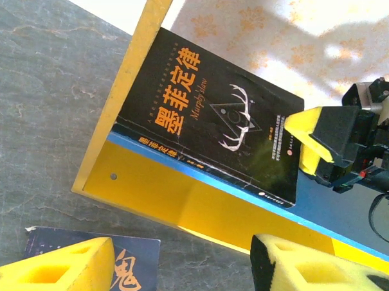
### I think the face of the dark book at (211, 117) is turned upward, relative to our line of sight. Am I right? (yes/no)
Yes

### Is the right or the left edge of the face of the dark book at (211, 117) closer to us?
Left

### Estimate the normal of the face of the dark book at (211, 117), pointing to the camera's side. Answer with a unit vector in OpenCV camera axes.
(0.44, -0.38, -0.81)

